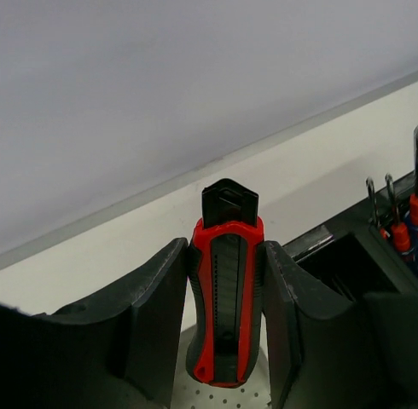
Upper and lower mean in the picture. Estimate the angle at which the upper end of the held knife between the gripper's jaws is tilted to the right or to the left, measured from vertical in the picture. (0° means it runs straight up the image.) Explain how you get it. Ends: upper [229, 178]; lower [226, 388]
Result: 1° right
